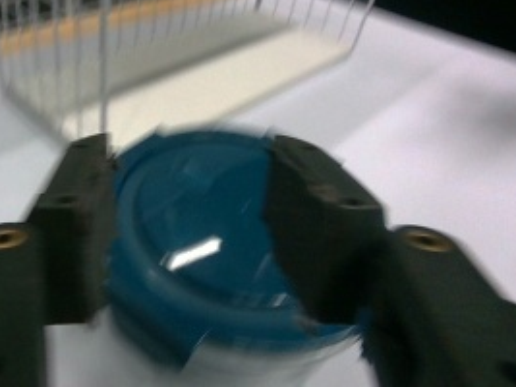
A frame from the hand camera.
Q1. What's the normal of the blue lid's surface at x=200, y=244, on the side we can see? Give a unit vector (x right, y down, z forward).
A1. x=0.21, y=-0.72, z=-0.66

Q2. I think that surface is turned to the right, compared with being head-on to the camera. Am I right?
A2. yep

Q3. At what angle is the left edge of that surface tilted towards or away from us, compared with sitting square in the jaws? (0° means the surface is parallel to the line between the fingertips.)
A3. 3° towards us

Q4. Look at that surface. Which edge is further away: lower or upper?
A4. the upper edge

